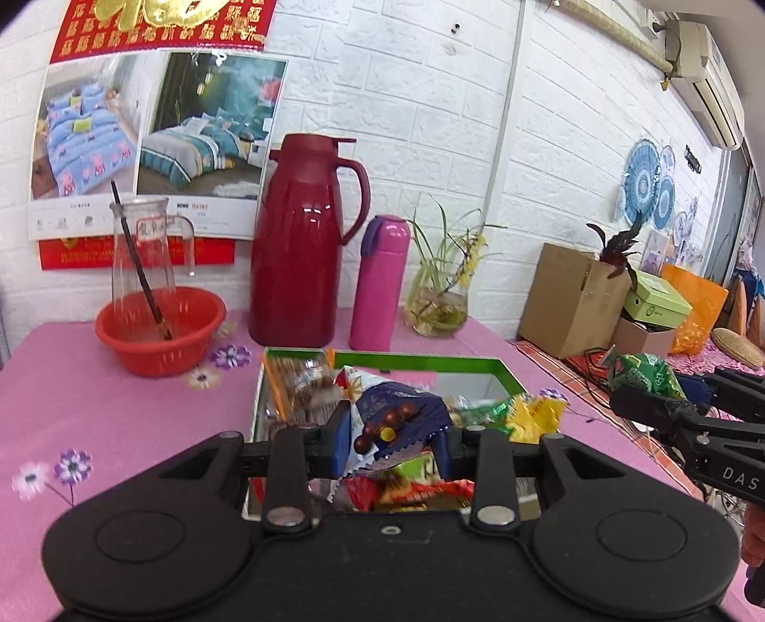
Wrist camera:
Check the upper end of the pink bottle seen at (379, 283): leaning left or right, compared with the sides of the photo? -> right
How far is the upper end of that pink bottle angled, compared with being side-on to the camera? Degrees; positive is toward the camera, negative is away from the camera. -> 20
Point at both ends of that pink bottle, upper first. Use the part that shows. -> (391, 215) and (368, 352)
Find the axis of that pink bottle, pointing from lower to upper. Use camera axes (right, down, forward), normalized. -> x=0.16, y=-0.90, z=-0.40
